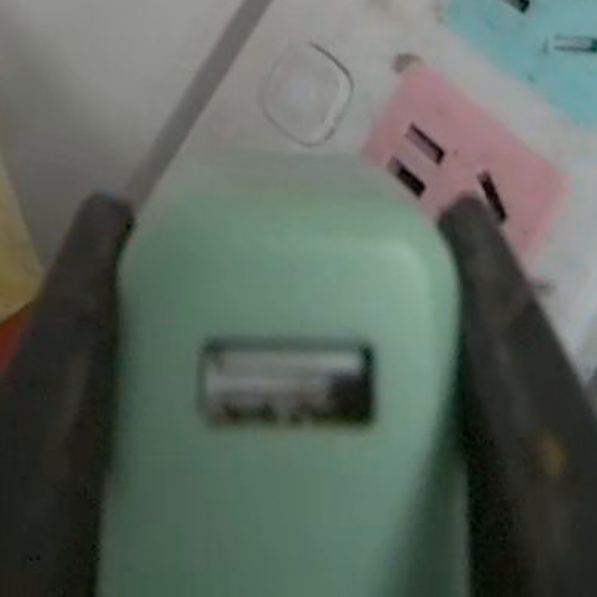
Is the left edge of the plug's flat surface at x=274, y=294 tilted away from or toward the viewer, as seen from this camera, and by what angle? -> 2 degrees toward the viewer
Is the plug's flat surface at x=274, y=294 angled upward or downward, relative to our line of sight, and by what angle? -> 15 degrees downward
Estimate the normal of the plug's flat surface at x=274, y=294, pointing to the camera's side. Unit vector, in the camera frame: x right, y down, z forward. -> [0.06, 0.26, -0.96]
